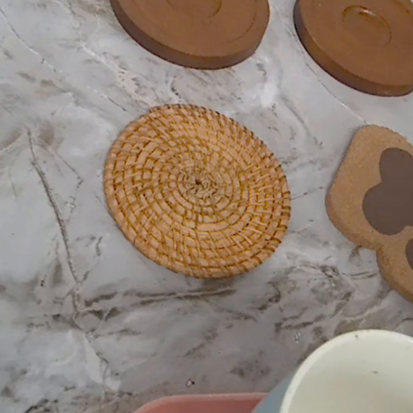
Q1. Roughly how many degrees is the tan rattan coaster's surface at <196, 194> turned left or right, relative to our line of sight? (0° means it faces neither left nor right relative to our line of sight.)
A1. 17° right

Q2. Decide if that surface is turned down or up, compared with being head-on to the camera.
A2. up

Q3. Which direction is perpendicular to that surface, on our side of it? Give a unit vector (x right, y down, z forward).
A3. x=0.26, y=-0.52, z=-0.81

